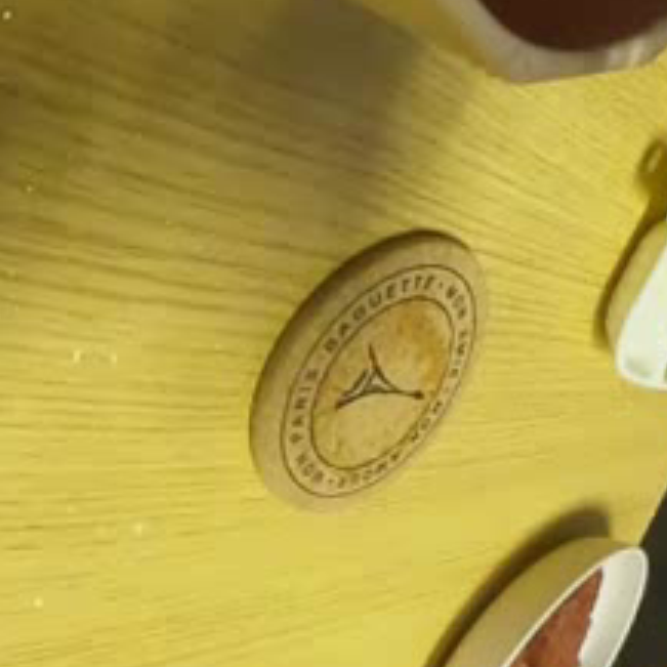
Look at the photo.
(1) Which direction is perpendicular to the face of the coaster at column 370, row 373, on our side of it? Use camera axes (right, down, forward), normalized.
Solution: (0.68, 0.34, -0.65)
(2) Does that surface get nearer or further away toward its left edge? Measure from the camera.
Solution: Nearer.
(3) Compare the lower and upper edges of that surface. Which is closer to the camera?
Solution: The upper edge.
